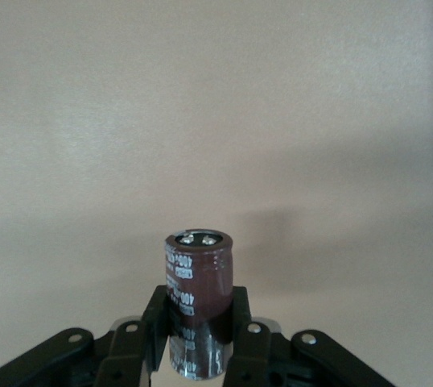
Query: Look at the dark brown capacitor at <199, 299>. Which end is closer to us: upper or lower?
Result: upper
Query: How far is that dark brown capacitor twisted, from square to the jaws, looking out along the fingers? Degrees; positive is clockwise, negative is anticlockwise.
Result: -1
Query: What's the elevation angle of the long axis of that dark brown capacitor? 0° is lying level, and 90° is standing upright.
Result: 3 degrees
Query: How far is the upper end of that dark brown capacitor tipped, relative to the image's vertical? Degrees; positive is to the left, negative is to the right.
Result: 3
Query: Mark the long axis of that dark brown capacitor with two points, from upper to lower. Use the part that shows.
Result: <196, 229> and <203, 379>
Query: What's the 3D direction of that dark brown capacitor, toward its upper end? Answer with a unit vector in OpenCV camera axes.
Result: x=-0.04, y=-0.99, z=-0.11
